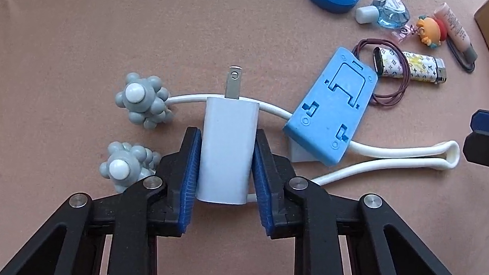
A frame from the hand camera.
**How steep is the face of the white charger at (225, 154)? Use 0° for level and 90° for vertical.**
15°

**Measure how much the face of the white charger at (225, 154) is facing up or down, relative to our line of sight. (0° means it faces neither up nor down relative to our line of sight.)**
10° down

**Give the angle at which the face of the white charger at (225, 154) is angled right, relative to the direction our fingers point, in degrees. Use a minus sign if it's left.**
-2

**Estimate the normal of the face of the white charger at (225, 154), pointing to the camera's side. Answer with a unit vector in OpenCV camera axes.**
x=0.05, y=0.10, z=-0.99

